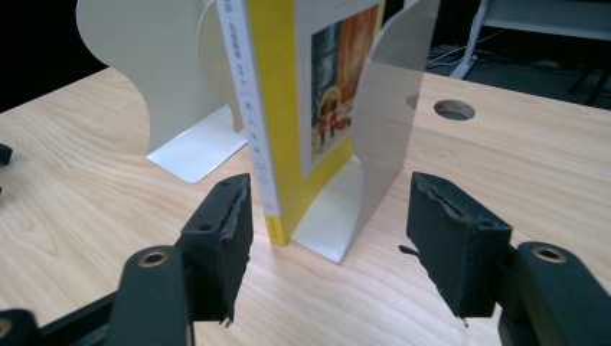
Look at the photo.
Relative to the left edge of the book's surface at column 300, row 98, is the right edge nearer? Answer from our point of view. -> no
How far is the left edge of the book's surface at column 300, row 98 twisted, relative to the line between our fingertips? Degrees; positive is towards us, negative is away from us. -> 56
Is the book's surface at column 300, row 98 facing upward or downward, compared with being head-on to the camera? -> down
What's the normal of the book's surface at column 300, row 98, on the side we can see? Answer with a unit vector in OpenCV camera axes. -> (0.83, 0.37, -0.41)
